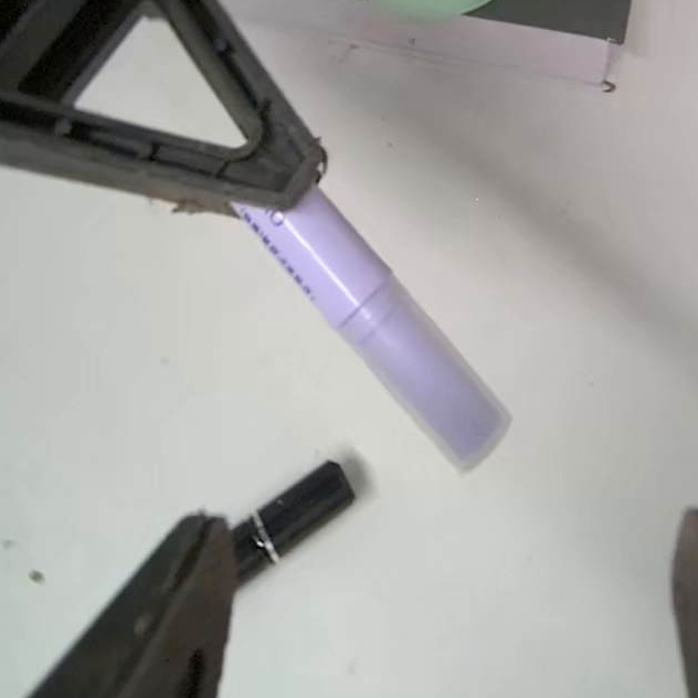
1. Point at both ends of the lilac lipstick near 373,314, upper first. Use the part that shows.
262,183 and 490,452
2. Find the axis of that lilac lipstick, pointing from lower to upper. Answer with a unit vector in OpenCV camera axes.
(-0.68, -0.73, -0.10)
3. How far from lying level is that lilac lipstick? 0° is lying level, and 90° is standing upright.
28°
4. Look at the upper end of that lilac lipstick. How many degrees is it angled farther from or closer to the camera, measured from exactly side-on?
5° closer to the camera
